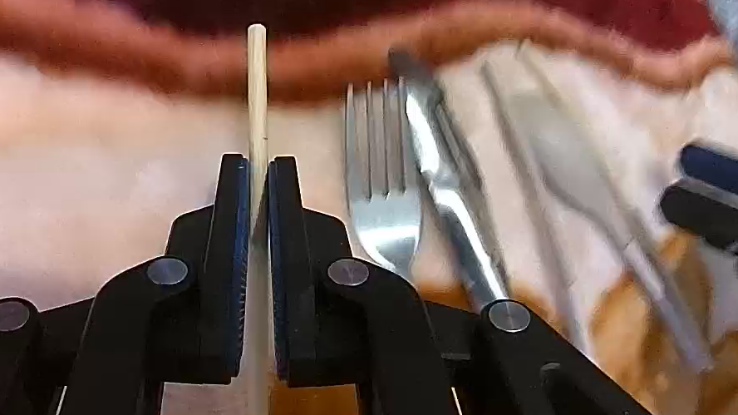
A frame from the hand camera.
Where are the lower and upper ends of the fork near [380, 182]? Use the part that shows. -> [390, 280] and [367, 83]
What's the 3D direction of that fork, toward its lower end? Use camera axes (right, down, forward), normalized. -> [0.12, 0.99, -0.10]
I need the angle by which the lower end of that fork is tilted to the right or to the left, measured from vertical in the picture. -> To the right by 7 degrees
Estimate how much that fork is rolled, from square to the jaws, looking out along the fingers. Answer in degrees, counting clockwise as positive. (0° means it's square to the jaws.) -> -5
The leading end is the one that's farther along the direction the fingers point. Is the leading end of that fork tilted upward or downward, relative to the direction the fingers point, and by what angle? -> Upward by 49 degrees
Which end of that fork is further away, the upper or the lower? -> The upper end
